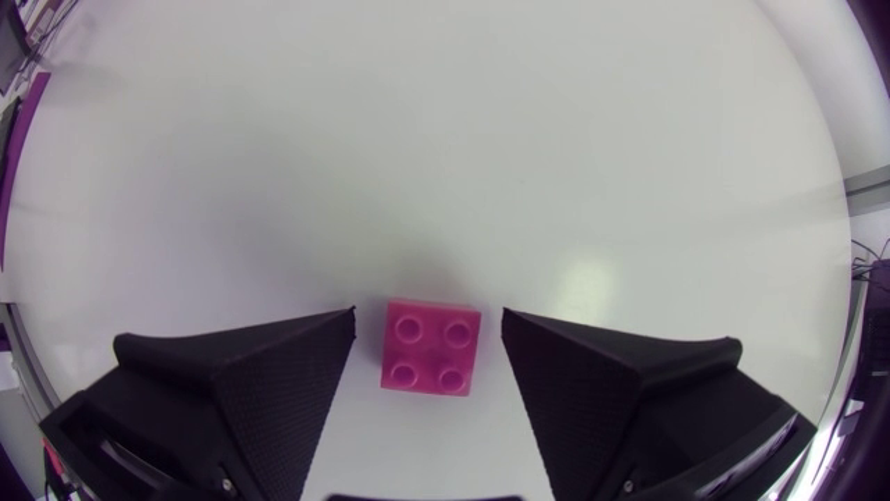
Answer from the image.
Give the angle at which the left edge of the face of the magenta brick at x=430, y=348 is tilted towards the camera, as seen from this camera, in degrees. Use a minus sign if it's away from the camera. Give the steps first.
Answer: Normal (right, down, forward): x=0.05, y=-0.06, z=-1.00
Result: 0
